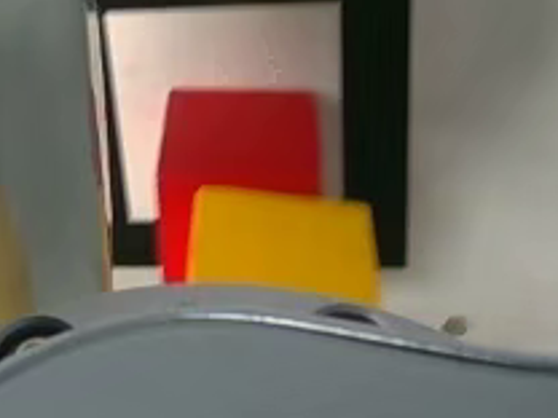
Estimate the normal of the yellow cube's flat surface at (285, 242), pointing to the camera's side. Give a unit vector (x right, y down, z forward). [0.08, -0.69, -0.72]
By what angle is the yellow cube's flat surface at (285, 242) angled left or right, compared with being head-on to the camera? 6 degrees right.
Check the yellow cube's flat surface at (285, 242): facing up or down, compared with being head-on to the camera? Up.
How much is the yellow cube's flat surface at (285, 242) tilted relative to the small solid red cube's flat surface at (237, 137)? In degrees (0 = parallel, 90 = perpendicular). 6 degrees.
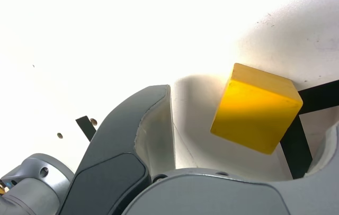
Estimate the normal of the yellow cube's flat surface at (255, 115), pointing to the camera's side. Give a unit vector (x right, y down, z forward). [-0.34, 0.39, -0.86]
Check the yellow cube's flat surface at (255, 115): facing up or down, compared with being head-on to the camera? Down.
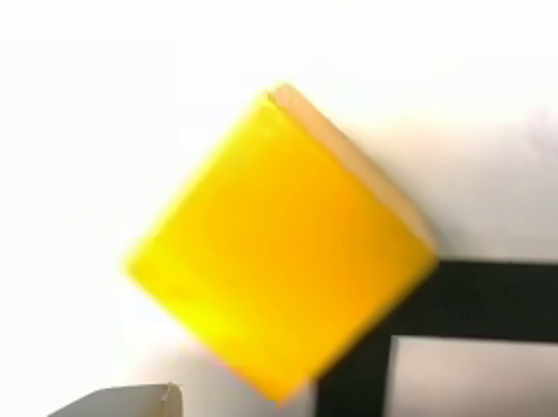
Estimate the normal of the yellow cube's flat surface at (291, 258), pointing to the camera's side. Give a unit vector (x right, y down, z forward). [-0.08, 0.14, -0.99]
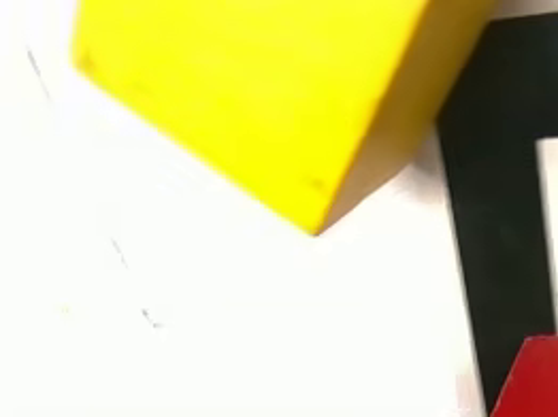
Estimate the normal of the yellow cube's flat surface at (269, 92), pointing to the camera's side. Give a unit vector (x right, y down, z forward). [-0.46, 0.31, -0.83]
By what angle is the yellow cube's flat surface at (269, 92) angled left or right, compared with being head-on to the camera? 29 degrees left.
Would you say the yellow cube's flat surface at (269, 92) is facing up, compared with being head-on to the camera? No.
